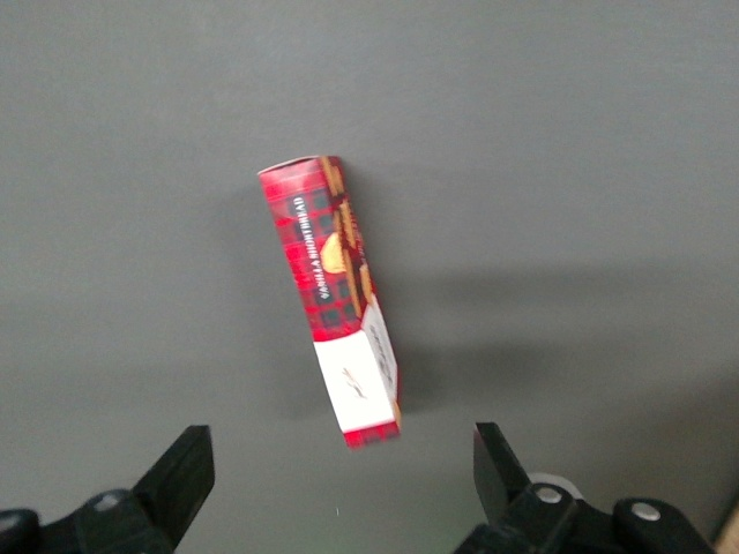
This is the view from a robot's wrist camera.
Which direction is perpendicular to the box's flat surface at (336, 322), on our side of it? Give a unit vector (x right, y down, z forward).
[0.04, 0.22, -0.98]
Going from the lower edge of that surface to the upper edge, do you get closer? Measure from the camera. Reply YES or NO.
YES
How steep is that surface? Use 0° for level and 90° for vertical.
4°.
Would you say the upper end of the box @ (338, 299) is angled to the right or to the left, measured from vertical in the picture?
Left.
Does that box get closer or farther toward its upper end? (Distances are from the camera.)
Closer.
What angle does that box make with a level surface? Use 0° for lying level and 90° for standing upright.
1°.
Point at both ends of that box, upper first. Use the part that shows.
(294, 159) and (383, 439)
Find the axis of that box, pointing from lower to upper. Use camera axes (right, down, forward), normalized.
[-0.28, -0.94, -0.21]
